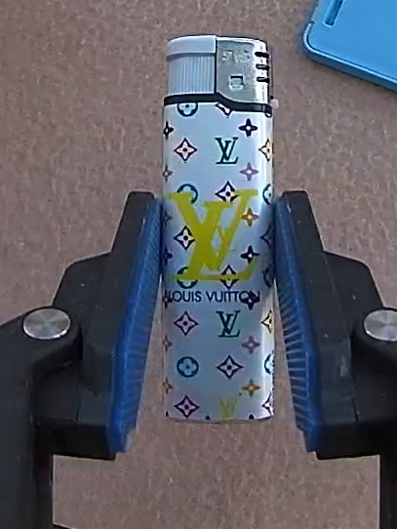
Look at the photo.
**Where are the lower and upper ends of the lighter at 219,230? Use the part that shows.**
214,421 and 223,36

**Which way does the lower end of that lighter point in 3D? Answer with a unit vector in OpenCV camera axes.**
[-0.03, 1.00, 0.07]

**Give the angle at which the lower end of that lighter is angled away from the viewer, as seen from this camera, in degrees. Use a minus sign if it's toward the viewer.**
1

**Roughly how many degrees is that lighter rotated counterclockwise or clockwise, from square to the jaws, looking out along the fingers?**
CW by 1 deg

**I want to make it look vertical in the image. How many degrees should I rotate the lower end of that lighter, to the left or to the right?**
turn it right by 1 deg

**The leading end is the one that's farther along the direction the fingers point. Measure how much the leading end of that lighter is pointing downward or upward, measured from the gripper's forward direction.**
up by 59 deg

